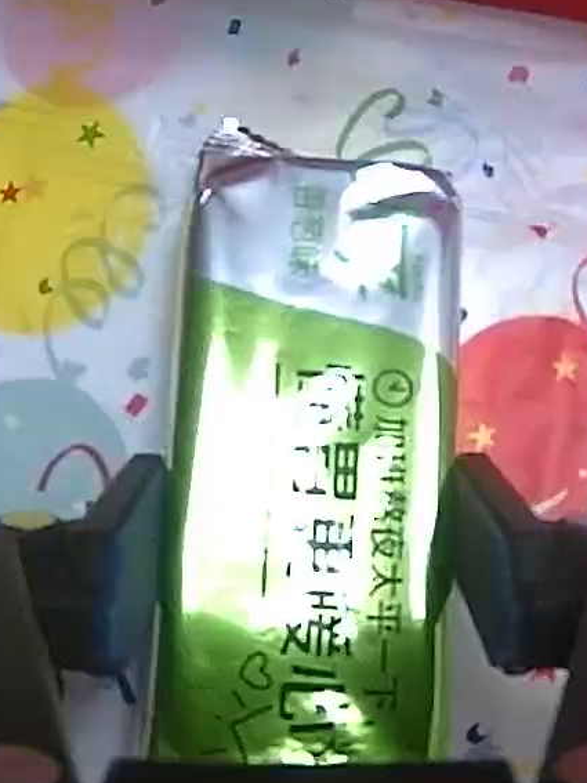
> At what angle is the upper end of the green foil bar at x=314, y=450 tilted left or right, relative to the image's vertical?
right by 2 deg
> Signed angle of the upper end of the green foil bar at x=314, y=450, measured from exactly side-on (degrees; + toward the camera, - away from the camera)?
-13
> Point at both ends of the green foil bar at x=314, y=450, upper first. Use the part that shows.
x=324, y=132 and x=304, y=766
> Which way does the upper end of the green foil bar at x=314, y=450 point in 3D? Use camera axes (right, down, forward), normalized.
[0.04, -0.96, 0.26]
